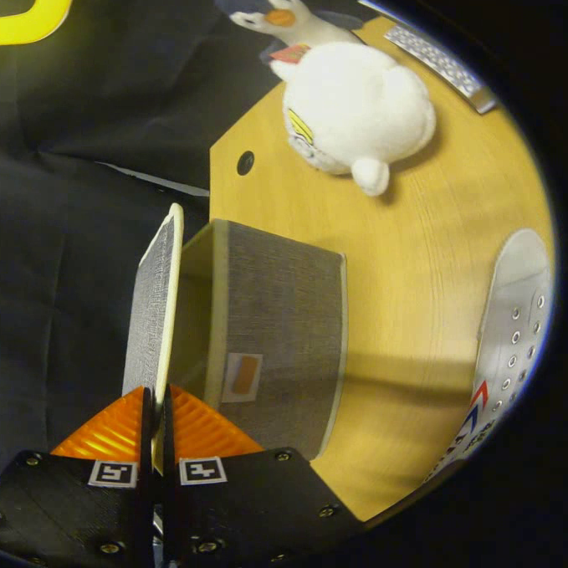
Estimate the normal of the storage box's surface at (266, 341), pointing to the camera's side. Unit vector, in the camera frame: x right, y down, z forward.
x=0.74, y=-0.16, z=-0.66
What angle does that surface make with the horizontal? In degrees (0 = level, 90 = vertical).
88°
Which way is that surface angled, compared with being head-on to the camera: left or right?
right
